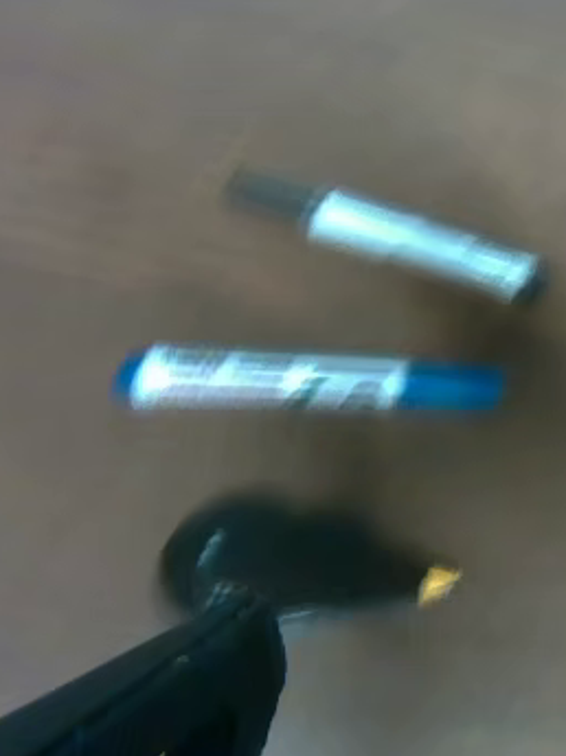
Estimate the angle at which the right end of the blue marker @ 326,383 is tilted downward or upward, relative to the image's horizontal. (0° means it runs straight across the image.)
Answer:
3 deg downward.
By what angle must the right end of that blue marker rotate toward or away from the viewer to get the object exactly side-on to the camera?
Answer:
Turn it 7 deg away from the viewer.
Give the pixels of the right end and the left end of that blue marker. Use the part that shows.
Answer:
503,392 and 115,372
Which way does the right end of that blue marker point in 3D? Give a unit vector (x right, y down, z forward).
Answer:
x=0.99, y=0.06, z=-0.16
